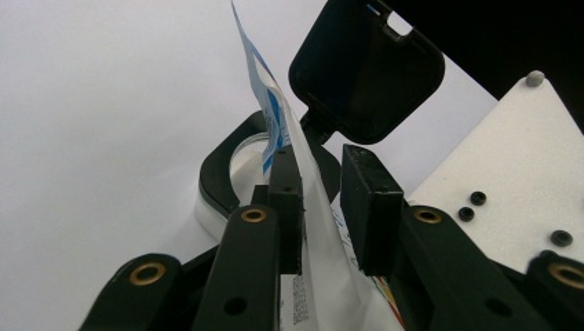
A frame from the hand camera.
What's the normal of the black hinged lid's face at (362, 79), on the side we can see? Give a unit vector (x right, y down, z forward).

(-0.47, 0.54, -0.70)

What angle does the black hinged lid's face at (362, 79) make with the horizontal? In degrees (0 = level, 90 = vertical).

76°

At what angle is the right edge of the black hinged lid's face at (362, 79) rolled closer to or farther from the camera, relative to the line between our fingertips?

28° closer

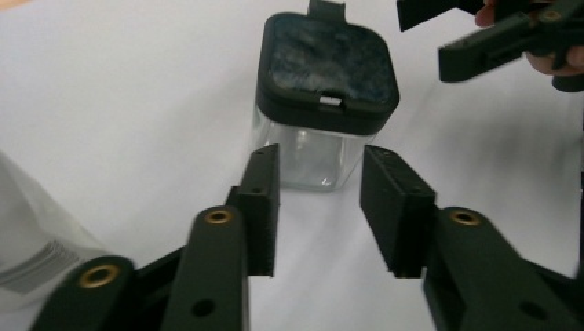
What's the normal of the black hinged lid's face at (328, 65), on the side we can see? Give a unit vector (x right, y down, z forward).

(0.17, -0.52, -0.84)

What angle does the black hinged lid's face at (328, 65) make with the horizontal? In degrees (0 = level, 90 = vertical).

2°

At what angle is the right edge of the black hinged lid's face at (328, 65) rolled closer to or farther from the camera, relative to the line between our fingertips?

10° farther

